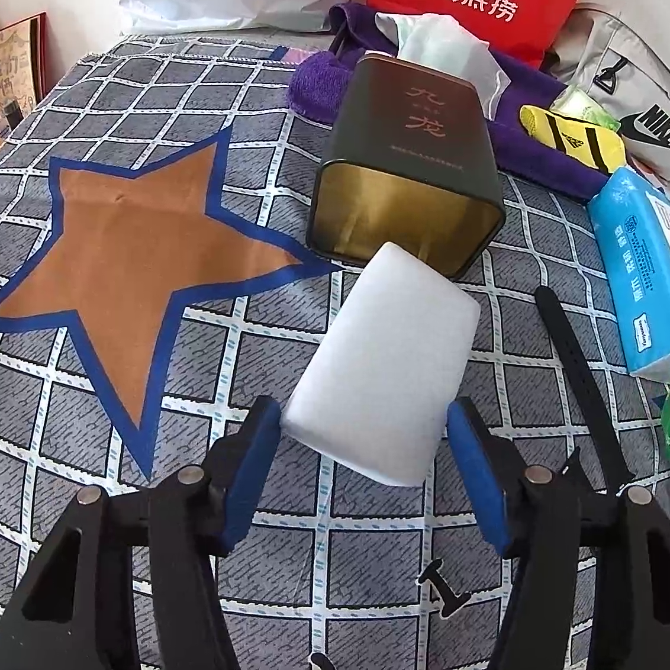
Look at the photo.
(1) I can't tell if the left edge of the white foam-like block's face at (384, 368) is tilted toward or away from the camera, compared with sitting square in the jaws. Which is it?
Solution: toward the camera
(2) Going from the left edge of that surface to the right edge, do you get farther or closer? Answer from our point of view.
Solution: farther
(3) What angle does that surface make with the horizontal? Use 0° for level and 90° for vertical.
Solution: 5 deg
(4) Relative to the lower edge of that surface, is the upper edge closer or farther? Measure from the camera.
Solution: farther
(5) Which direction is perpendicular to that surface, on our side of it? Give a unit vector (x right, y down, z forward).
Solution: [0.21, -0.30, -0.93]
